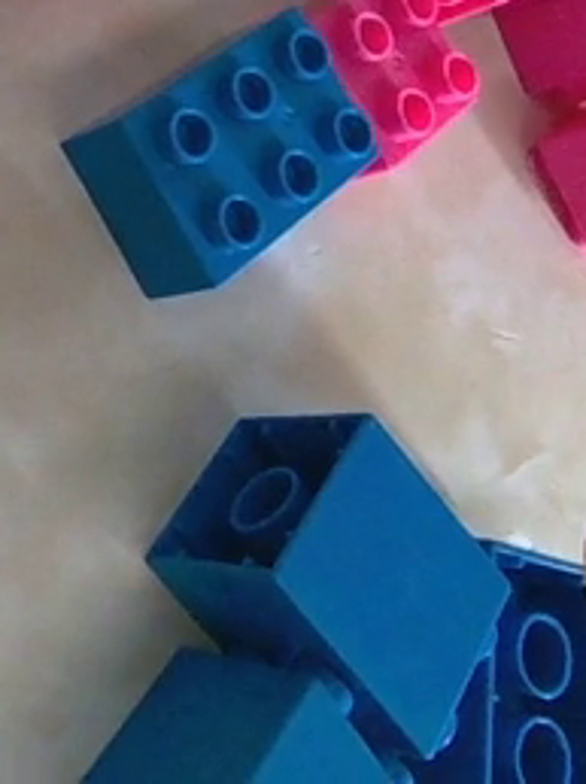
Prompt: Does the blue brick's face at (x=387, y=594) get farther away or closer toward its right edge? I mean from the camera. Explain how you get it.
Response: Normal (right, down, forward): (0.65, -0.05, -0.76)
Result: farther away

